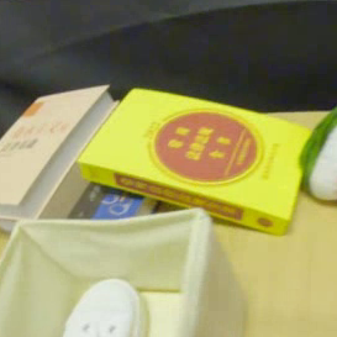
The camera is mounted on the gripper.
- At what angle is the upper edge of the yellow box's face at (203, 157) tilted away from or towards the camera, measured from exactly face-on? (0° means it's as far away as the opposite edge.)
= 39° away
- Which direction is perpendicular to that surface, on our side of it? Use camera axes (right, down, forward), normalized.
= (-0.01, -0.60, -0.80)
